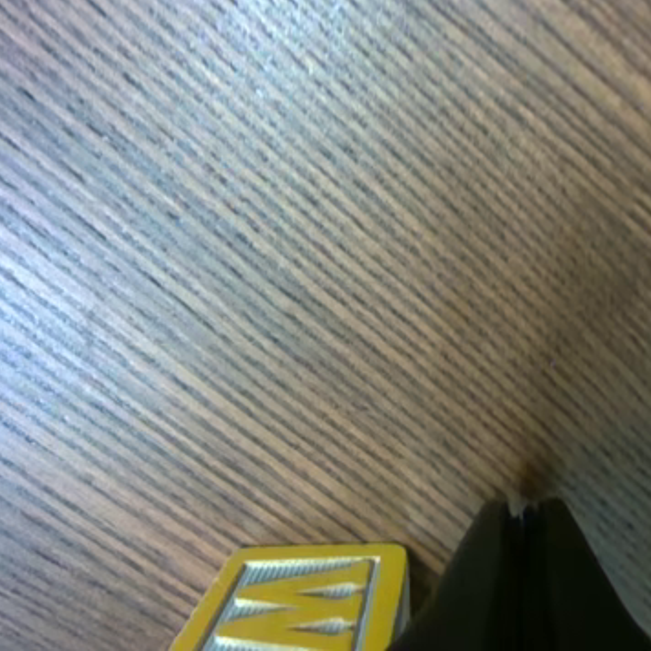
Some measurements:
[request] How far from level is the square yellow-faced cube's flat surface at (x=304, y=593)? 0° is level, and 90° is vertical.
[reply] 89 deg.
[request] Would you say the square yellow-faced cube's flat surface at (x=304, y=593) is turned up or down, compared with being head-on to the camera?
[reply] Up.
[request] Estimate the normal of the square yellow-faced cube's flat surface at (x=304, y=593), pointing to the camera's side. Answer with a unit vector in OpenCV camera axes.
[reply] (-0.04, -0.97, -0.26)
